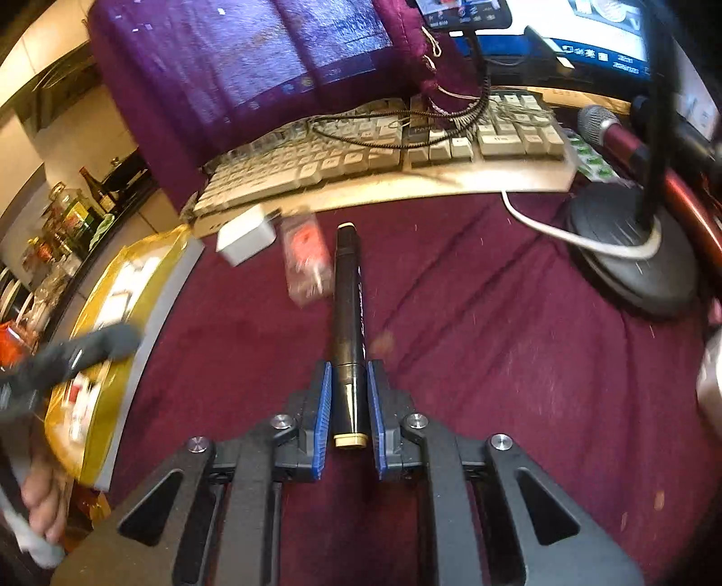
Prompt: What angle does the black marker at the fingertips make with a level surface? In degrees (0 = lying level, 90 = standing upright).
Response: 3°

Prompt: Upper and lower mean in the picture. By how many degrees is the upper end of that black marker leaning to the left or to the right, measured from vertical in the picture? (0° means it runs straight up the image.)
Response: left by 1°

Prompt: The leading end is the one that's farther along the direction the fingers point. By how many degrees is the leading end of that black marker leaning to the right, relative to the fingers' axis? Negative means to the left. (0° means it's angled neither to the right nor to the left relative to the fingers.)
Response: -1

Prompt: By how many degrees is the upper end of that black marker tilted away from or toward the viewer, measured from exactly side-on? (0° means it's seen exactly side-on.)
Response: away by 41°

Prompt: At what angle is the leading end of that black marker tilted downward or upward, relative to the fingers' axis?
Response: up by 33°

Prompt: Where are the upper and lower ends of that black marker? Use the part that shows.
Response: (347, 223) and (349, 448)

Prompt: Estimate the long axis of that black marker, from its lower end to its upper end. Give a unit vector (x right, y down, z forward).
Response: [-0.04, -0.73, 0.68]

